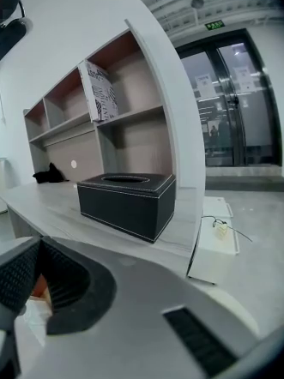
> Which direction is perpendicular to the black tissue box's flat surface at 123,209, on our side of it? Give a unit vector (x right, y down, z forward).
[-0.41, 0.30, -0.86]
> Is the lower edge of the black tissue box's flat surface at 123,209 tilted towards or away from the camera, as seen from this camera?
Away.
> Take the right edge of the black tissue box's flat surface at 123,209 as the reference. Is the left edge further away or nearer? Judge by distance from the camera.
Further away.
